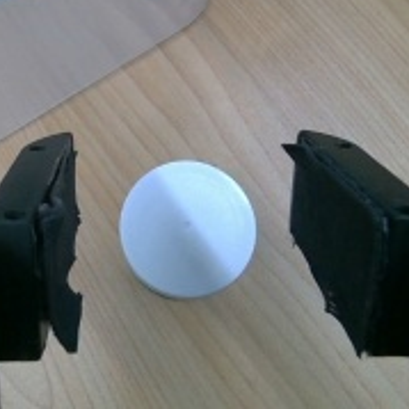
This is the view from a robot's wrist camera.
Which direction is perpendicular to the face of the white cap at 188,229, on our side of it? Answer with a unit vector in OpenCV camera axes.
x=0.11, y=-0.17, z=-0.98
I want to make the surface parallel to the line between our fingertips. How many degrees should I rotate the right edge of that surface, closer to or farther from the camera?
Turn it 1° farther from the camera
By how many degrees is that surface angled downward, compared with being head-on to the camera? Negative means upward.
-7
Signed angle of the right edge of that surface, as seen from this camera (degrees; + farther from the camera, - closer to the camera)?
5
